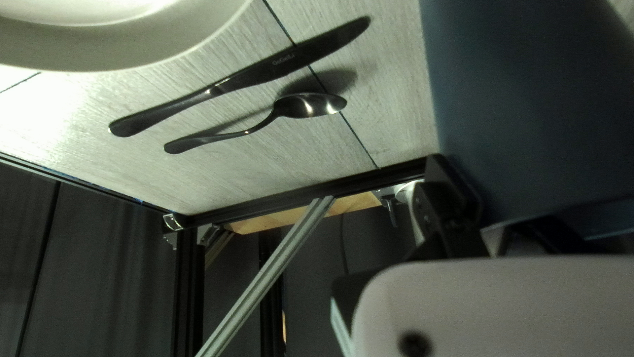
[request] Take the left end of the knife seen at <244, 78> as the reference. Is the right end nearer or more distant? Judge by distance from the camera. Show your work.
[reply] Ends: right <372, 26>; left <110, 133>
Axis, left to right (right, down, forward): [0.91, -0.24, -0.34]
Result: nearer
